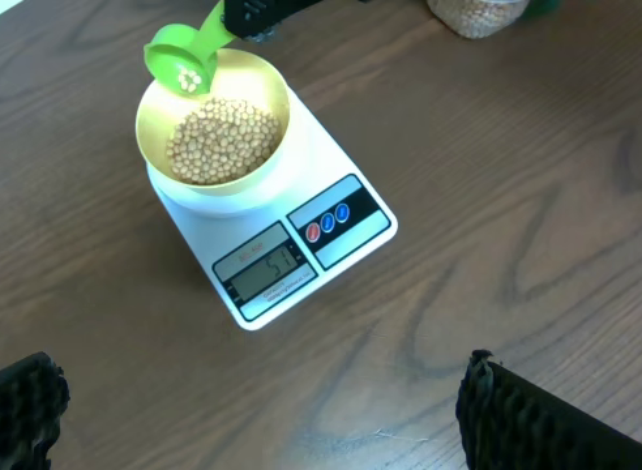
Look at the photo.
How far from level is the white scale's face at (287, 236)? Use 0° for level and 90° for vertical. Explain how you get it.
Normal (right, down, forward): x=0.07, y=-0.24, z=-0.97
Up: x=0.01, y=-0.33, z=-0.95
Result: 7°
